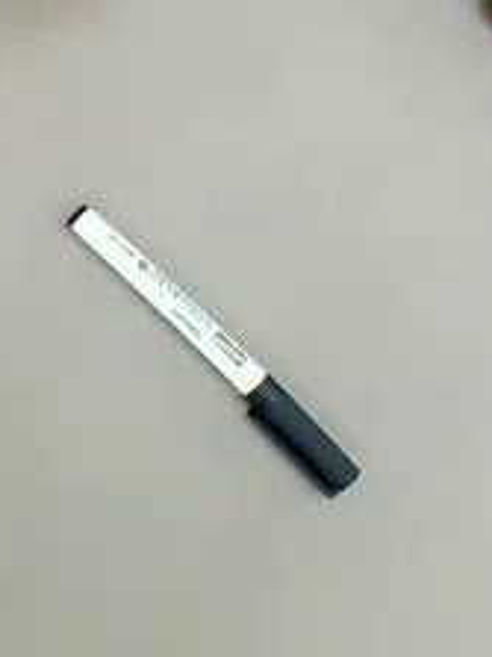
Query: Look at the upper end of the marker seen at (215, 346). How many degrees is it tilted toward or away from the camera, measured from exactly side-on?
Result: Toward by 5 deg.
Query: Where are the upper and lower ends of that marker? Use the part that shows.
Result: (77, 211) and (347, 488)
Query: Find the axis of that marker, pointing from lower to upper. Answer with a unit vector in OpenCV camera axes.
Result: x=-0.68, y=-0.72, z=-0.08
